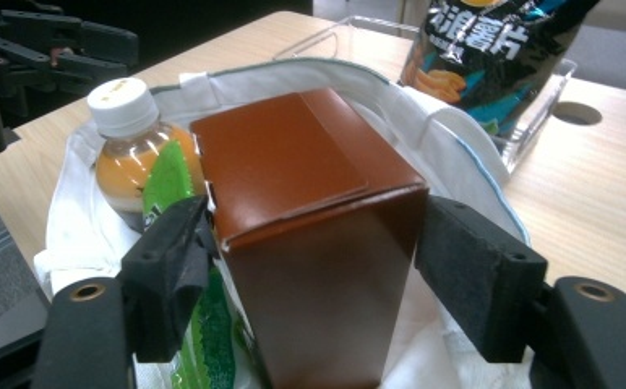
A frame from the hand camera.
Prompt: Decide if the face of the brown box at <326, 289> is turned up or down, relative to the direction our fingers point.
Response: down

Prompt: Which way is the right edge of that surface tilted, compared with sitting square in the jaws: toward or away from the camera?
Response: away

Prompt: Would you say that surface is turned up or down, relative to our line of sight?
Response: down

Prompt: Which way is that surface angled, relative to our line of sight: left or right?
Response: right

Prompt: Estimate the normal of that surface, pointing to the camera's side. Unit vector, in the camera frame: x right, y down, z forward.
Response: x=0.36, y=0.58, z=-0.73

